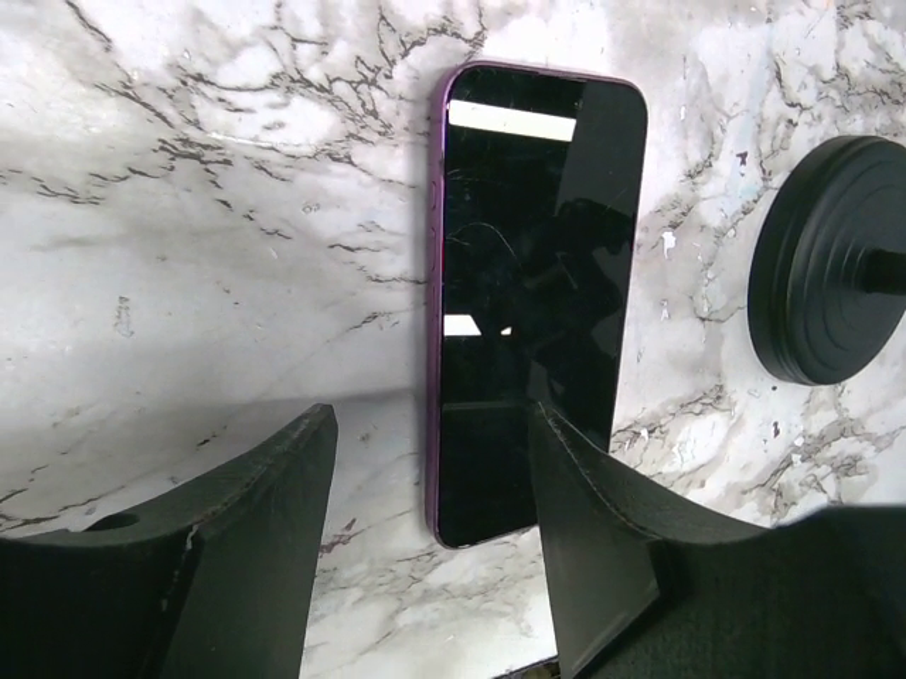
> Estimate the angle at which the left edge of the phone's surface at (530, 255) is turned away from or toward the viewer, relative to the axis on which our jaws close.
Toward by 27 degrees.
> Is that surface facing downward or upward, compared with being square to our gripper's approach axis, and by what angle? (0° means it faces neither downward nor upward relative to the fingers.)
Up by 31 degrees.
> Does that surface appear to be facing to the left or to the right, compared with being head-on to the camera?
Right.
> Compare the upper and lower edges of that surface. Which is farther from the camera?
Lower.
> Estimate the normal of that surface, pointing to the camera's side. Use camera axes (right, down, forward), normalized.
x=0.45, y=0.28, z=-0.85
